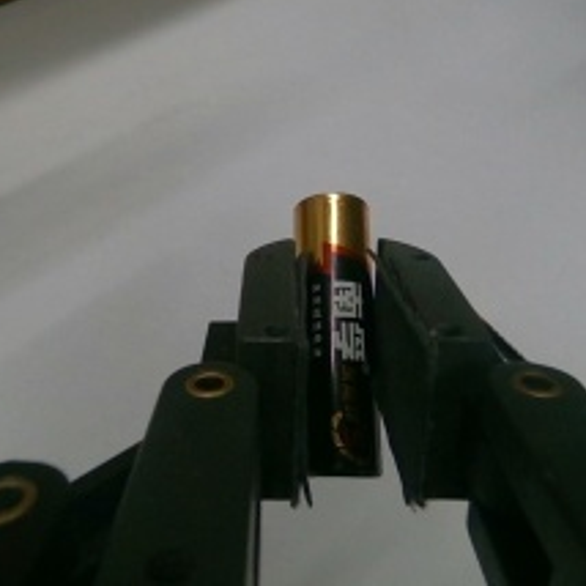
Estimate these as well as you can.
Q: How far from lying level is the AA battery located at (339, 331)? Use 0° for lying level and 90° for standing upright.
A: 12 degrees
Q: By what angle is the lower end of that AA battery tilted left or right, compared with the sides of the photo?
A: Right by 3 degrees
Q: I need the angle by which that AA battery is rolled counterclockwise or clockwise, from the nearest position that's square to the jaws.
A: Counterclockwise by 1 degree
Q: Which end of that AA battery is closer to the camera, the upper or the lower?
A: The lower end
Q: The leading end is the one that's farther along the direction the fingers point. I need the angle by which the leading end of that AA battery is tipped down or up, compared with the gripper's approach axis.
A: Up by 54 degrees
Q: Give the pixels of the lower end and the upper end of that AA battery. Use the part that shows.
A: (346, 475) and (332, 194)
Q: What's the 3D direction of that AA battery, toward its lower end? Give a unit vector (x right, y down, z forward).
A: (0.02, 0.96, -0.27)
